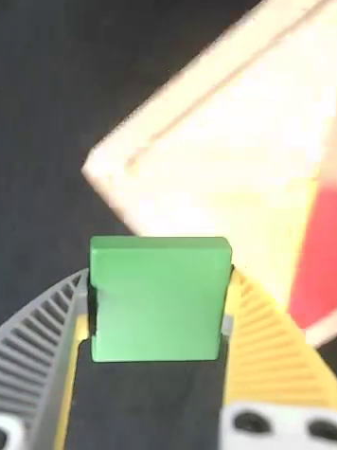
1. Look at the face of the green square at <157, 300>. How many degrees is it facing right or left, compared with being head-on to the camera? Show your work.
Normal (right, down, forward): (0.14, 0.36, -0.92)
Result: 8 degrees right
